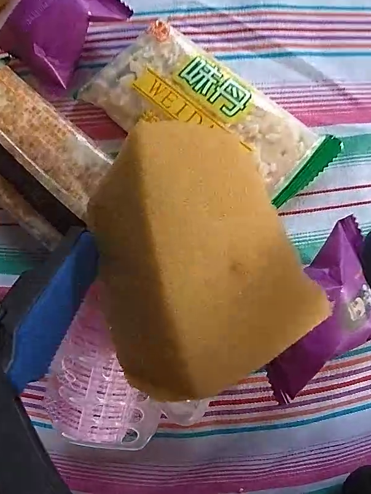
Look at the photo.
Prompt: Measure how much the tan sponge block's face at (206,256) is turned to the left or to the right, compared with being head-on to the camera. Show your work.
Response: Normal (right, down, forward): [0.26, -0.30, -0.92]
Result: to the right by 19 degrees

